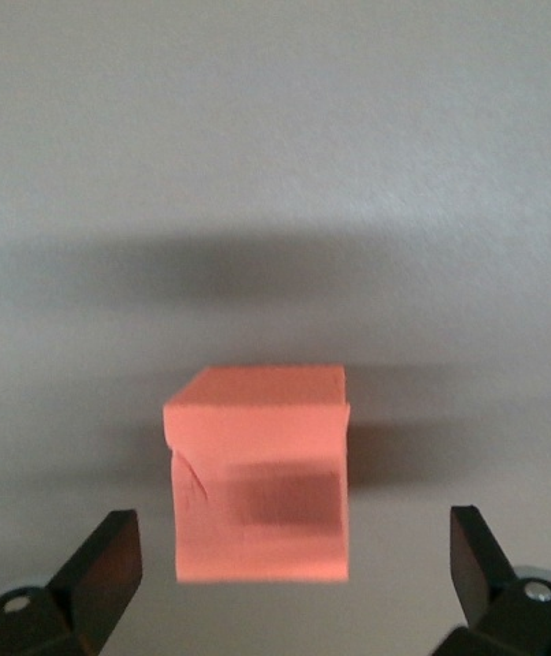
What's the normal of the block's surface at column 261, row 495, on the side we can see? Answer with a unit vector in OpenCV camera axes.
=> [-0.12, 0.09, -0.99]
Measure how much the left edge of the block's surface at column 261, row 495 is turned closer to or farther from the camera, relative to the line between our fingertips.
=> 2° farther
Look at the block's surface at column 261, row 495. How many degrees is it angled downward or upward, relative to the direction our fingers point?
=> 1° up
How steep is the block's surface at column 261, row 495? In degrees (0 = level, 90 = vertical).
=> 3°
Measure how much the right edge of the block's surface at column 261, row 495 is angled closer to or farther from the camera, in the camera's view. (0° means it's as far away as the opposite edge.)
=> 9° closer
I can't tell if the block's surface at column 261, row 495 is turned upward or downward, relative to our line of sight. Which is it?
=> down
